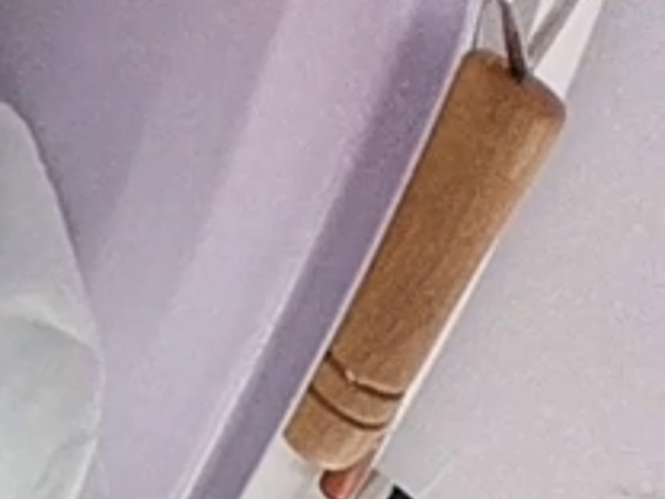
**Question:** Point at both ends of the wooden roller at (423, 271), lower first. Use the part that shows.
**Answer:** (313, 464) and (520, 68)

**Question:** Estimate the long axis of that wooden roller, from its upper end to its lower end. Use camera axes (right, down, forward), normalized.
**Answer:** x=-0.44, y=0.83, z=0.35

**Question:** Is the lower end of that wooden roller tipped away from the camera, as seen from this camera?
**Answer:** Yes

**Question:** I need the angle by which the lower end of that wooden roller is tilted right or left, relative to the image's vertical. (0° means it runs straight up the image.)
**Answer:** Left by 28°

